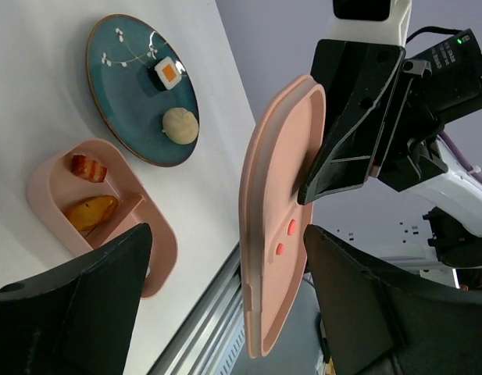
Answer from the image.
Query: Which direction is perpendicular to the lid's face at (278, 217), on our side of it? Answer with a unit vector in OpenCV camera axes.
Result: (0.91, 0.20, -0.36)
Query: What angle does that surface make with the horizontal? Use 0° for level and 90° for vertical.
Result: 22 deg
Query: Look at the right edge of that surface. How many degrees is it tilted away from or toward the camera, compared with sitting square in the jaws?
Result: 64 deg away from the camera
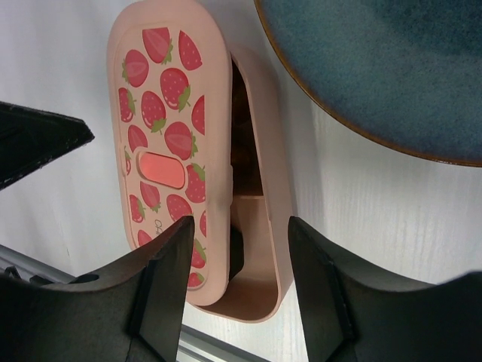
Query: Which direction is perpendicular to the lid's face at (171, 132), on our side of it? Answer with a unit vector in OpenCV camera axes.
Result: (-0.54, 0.27, -0.80)
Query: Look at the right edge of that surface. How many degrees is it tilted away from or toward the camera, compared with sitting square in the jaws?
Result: 32 deg toward the camera
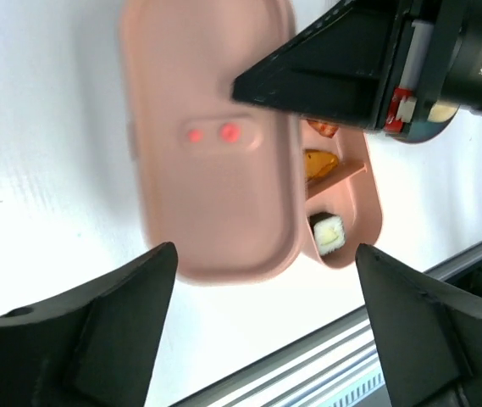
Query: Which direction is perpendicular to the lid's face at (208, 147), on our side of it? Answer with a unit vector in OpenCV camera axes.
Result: (-0.15, 0.16, -0.98)
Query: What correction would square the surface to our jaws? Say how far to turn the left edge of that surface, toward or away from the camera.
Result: turn it 3 deg toward the camera
